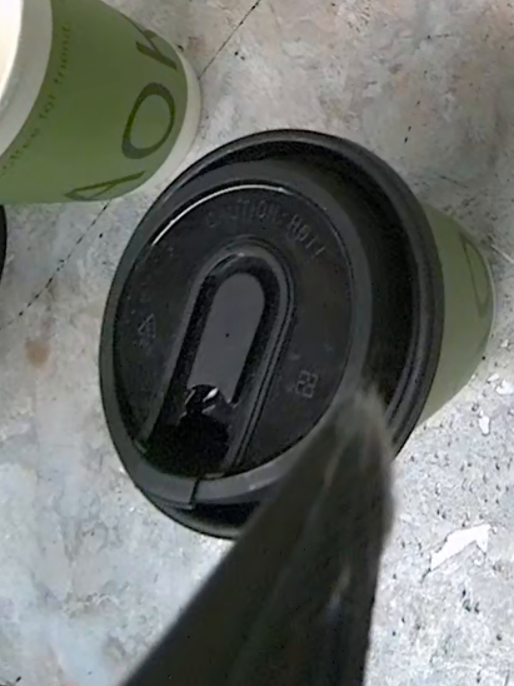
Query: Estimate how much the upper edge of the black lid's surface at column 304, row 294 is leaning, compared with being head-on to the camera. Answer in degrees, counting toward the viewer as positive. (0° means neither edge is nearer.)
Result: -3
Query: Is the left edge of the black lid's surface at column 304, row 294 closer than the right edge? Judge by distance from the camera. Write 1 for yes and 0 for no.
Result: 0
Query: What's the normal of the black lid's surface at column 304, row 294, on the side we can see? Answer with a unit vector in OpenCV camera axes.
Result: x=-0.48, y=-0.02, z=-0.88
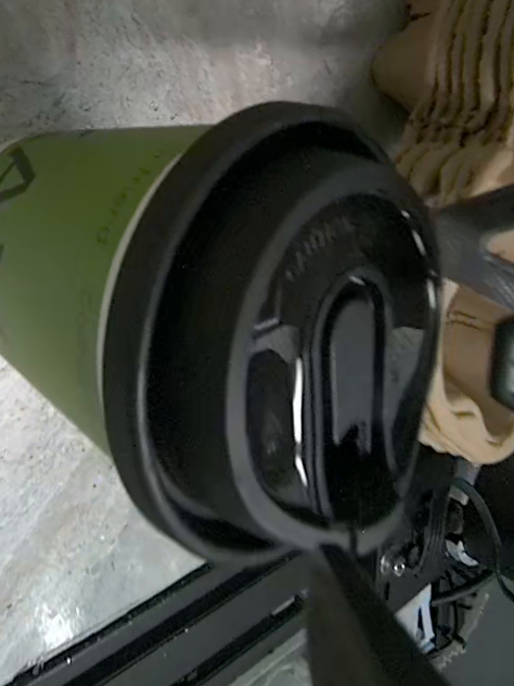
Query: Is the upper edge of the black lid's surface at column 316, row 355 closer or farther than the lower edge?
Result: Closer.
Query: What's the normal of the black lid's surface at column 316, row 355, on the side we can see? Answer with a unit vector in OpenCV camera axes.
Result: x=0.71, y=0.23, z=-0.66
